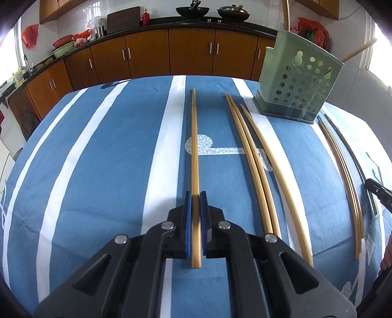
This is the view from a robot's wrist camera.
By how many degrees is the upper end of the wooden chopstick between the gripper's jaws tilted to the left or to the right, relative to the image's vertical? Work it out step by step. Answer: Ends: upper (193,88); lower (196,268)
Result: 1 deg left.
